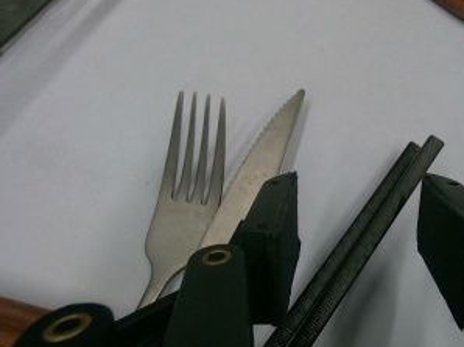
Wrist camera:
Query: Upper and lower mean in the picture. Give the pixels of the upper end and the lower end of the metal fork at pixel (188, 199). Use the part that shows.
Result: (227, 102) and (145, 308)
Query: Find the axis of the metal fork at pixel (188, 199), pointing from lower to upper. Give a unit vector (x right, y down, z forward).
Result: (0.28, -0.83, 0.48)
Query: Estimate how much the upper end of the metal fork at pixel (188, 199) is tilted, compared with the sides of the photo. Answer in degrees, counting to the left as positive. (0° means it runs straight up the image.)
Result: -22
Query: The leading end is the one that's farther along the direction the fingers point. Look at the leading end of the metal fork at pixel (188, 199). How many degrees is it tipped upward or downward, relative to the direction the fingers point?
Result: up by 40 degrees
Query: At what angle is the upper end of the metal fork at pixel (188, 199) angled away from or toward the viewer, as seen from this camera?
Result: away by 25 degrees
